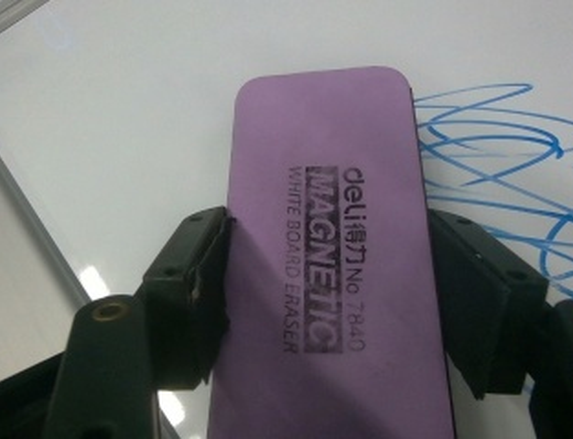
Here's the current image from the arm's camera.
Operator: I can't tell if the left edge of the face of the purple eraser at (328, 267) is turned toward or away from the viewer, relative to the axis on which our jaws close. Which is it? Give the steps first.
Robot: Normal (right, down, forward): (-0.13, -0.32, -0.94)
Line between the fingertips: (1.00, 0.01, 0.01)
Result: Away
